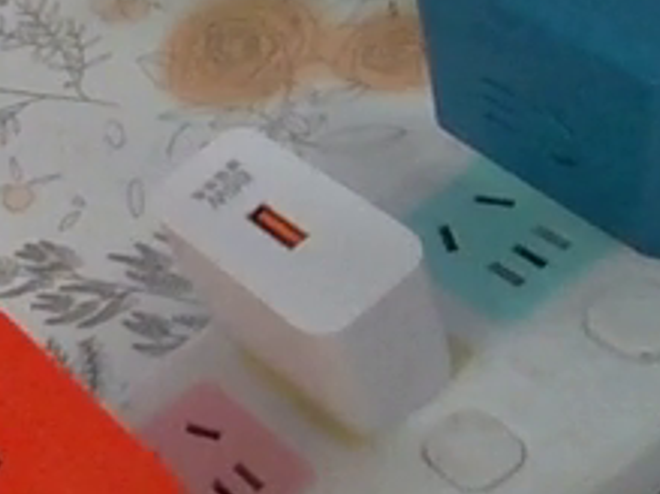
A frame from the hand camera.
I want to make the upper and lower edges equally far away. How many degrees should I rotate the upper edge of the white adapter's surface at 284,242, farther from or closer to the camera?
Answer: Turn it 30 deg closer to the camera
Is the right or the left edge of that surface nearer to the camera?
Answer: Right
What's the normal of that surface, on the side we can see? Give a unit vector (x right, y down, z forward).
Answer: (-0.16, -0.48, -0.86)
